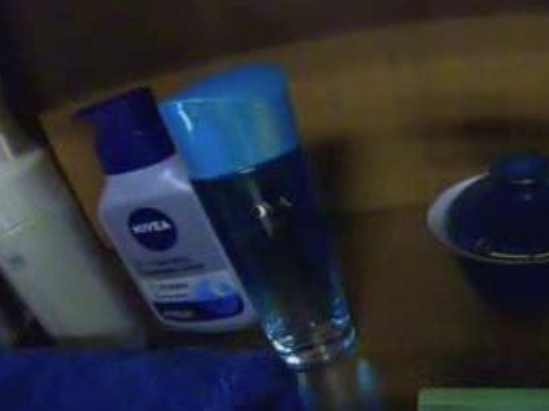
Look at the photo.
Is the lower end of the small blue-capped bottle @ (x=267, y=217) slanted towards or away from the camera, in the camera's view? away from the camera
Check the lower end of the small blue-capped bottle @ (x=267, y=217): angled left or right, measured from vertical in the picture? right
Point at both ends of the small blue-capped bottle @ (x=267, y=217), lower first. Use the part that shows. (x=327, y=362) and (x=216, y=72)
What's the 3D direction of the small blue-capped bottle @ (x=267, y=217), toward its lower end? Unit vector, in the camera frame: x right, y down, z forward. x=0.29, y=0.85, z=0.44
